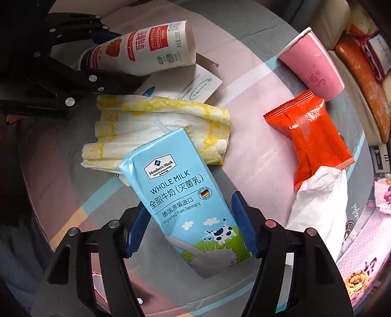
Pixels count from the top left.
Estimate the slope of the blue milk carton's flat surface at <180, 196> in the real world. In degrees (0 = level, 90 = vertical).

6 degrees

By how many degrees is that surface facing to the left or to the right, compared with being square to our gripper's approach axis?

right by 3 degrees

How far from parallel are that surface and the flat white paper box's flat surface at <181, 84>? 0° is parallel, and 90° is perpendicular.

3 degrees

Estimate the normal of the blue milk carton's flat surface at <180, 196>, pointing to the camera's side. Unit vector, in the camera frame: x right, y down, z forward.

[0.07, 0.04, -1.00]

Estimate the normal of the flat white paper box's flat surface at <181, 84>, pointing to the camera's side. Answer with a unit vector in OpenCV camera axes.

[0.05, -0.01, -1.00]

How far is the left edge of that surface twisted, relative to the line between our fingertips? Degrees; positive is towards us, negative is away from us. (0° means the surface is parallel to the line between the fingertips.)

2

